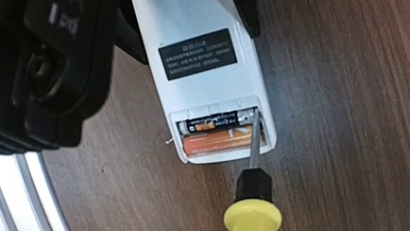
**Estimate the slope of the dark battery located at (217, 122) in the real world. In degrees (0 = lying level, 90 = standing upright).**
17 degrees

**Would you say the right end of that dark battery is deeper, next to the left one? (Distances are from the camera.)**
no

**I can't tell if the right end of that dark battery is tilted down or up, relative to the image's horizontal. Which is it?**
up

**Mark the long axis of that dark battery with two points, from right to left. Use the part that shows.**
(255, 115) and (179, 129)

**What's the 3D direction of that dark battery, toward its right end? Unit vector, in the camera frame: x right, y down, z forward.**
[0.94, -0.17, -0.28]

